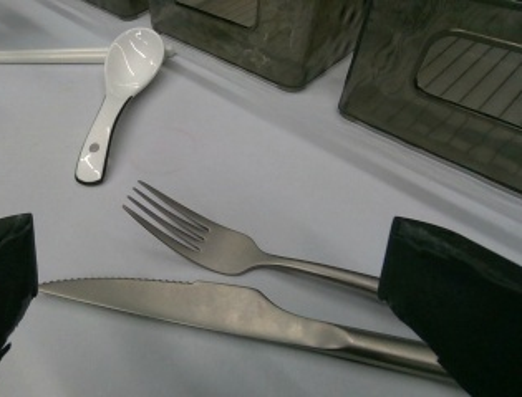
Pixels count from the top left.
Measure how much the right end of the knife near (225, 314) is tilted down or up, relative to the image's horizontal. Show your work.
Ends: right (449, 360); left (43, 276)
Result: down by 12 degrees
